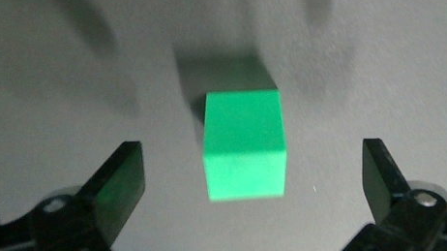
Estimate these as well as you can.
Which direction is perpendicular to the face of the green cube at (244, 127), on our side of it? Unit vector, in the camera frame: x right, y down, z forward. x=-0.06, y=-0.56, z=-0.83
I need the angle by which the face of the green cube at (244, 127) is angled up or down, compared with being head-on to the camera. 34 degrees up
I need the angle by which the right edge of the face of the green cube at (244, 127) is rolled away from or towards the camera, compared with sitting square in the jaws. 3 degrees away from the camera
